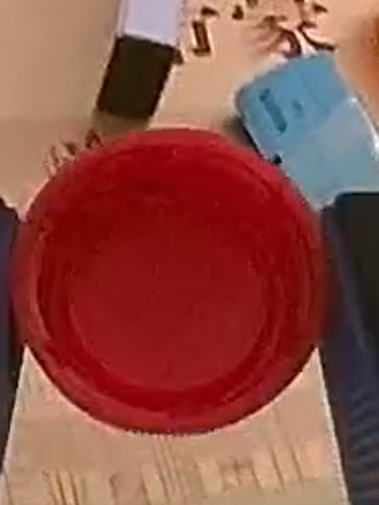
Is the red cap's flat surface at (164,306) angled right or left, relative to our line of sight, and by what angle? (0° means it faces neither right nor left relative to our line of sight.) right by 1 deg
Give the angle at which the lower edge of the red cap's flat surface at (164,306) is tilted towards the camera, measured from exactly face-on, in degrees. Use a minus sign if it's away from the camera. 2
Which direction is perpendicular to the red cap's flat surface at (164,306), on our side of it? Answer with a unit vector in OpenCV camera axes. (0.04, -0.07, -1.00)
